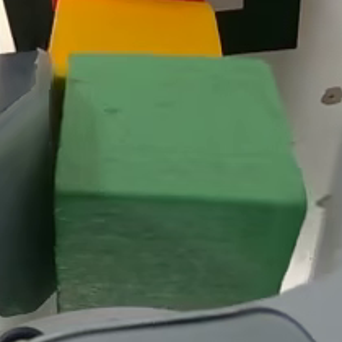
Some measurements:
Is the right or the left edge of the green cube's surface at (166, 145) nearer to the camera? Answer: the left edge
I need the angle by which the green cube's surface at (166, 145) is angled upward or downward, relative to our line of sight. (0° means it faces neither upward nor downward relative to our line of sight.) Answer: 42° upward
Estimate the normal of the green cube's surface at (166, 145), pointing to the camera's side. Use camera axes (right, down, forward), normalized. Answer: (0.11, -0.64, -0.76)
